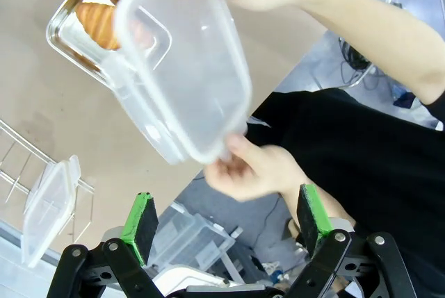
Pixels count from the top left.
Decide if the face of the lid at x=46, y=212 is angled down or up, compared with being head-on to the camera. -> Up.
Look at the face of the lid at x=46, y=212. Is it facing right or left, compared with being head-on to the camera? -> Left.
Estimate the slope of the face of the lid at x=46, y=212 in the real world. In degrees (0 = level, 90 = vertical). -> 78 deg.
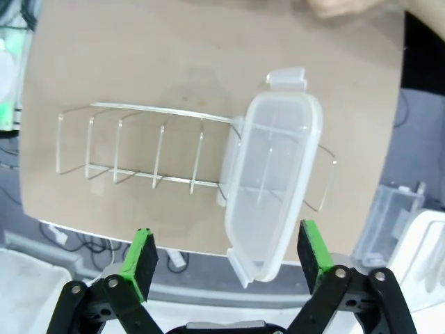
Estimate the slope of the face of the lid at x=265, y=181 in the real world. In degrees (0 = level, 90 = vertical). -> 79 deg.
